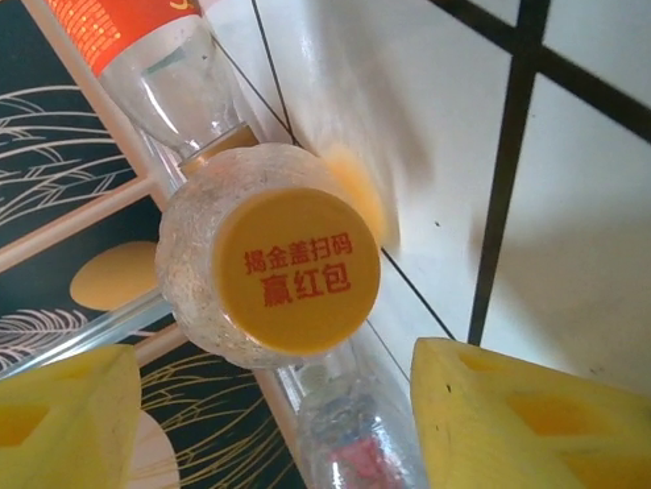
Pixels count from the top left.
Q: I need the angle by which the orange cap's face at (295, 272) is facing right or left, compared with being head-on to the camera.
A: 5° right
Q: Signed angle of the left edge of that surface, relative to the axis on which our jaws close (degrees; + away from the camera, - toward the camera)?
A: -2
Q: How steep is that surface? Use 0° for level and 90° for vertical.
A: 85°
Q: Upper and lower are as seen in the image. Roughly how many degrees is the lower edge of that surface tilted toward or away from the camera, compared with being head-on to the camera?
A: 9° away from the camera
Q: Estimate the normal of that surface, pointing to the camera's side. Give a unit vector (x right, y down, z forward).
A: x=0.14, y=0.10, z=-0.98
